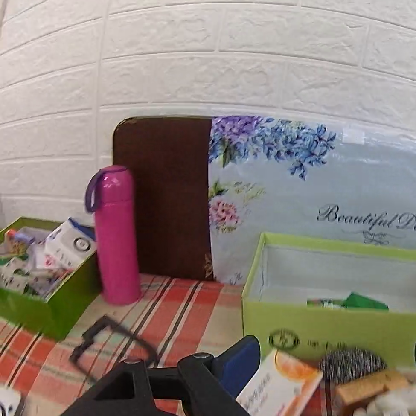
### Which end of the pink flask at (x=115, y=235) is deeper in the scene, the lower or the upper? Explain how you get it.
Ends: upper (x=112, y=165); lower (x=125, y=305)
Axis, lower to upper (right, down, forward): [0.02, -0.96, -0.27]
Result: lower

